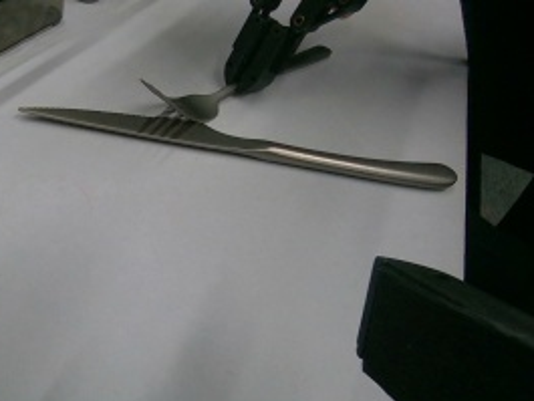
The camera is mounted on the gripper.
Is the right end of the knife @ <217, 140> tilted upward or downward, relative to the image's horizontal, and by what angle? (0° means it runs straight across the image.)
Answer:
11 degrees down
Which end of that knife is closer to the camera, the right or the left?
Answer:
Left
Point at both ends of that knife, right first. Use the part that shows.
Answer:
<453, 186> and <19, 103>
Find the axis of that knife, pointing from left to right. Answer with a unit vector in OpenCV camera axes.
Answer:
[0.92, 0.20, 0.34]
